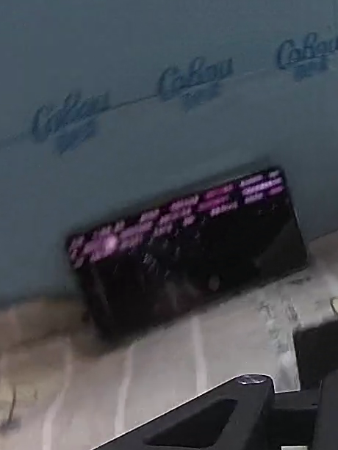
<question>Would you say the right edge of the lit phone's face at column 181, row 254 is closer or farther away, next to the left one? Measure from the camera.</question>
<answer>Farther away.</answer>
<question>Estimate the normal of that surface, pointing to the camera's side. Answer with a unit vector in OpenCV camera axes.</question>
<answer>(0.15, -0.01, -0.99)</answer>
